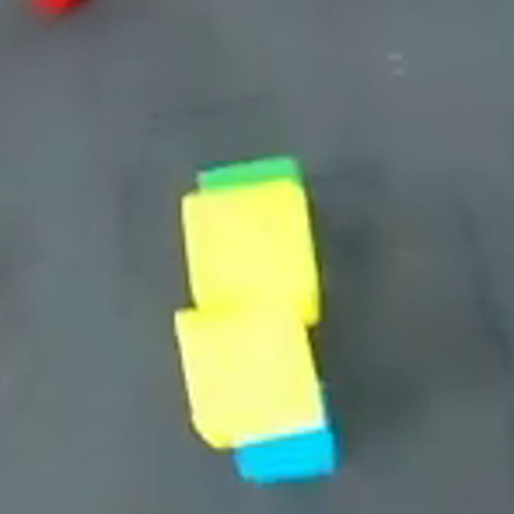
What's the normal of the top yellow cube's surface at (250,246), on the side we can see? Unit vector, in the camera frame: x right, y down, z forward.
x=-0.08, y=-0.32, z=-0.94
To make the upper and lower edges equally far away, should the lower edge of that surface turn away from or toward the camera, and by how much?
Turn it 19 degrees away from the camera.
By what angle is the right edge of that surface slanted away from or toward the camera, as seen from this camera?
6 degrees toward the camera.
